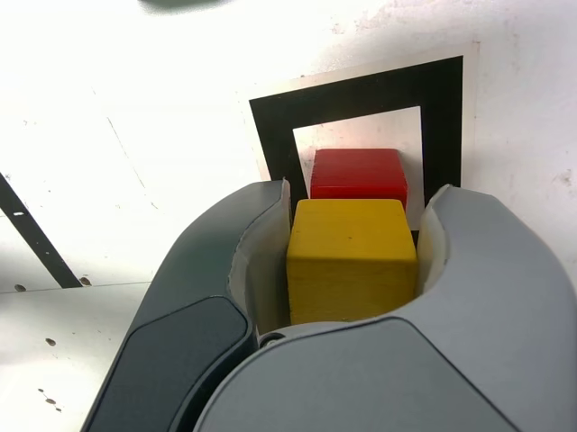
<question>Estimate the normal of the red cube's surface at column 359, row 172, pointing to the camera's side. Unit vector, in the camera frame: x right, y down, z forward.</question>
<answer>(-0.08, -0.86, -0.51)</answer>
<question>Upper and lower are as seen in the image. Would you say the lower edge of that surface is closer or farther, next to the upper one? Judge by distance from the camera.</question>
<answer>Closer.</answer>
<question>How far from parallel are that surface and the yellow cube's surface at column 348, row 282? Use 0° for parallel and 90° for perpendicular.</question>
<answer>83 degrees.</answer>
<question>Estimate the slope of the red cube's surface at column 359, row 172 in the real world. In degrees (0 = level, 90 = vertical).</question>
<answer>89 degrees.</answer>
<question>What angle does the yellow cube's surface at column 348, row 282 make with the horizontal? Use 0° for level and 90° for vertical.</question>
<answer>8 degrees.</answer>
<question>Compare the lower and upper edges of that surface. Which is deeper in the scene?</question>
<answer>Lower.</answer>
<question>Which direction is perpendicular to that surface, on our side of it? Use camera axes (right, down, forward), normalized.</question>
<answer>(-0.12, 0.41, -0.90)</answer>
